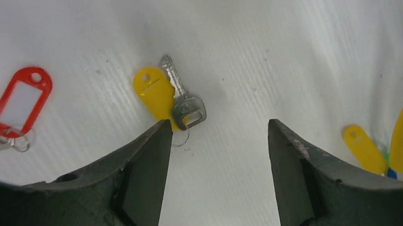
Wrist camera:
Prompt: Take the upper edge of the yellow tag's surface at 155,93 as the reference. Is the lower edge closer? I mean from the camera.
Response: No.

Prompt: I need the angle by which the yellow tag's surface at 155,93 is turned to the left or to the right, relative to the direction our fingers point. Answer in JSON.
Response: {"direction": "right", "degrees": 14}

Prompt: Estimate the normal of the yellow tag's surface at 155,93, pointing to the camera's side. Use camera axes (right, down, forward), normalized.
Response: [0.11, 0.25, -0.96]

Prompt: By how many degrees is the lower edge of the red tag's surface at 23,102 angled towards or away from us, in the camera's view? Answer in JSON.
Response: {"direction": "away", "degrees": 14}

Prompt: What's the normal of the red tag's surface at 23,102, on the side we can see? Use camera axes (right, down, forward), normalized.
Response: [0.11, 0.26, -0.96]

